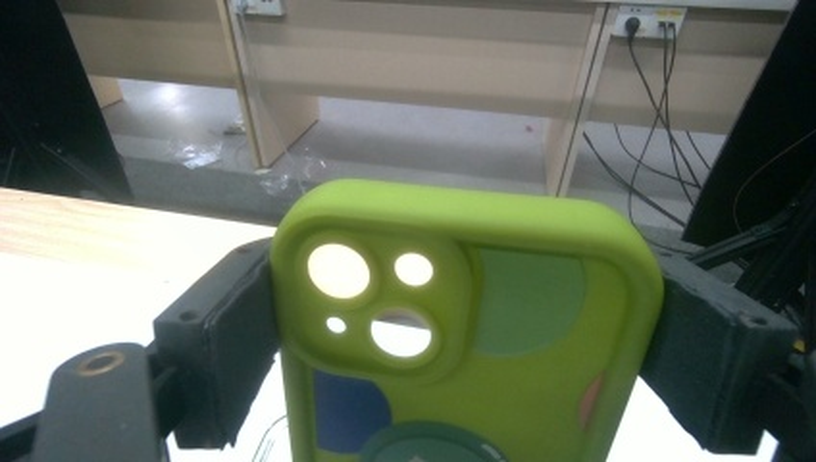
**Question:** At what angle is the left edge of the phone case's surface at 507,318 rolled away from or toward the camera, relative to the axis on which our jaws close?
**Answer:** Away from the camera by 6 degrees.

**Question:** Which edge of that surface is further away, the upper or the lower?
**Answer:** The lower edge.

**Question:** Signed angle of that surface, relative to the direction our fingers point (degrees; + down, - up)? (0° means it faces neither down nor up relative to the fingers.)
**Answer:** -1

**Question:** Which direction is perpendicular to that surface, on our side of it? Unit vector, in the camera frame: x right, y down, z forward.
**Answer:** (-0.10, 0.29, -0.95)

